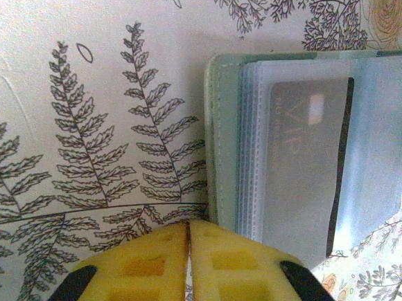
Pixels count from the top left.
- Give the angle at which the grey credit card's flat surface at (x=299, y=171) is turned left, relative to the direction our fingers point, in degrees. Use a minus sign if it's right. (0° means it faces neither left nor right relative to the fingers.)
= -33
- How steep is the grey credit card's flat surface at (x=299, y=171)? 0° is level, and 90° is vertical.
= 1 degree.
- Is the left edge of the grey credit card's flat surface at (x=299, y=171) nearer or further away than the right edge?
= Nearer.
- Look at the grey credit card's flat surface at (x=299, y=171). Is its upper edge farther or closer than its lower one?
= Closer.
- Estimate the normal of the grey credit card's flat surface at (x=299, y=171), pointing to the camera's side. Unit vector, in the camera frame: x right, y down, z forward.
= [0.58, 0.23, -0.78]
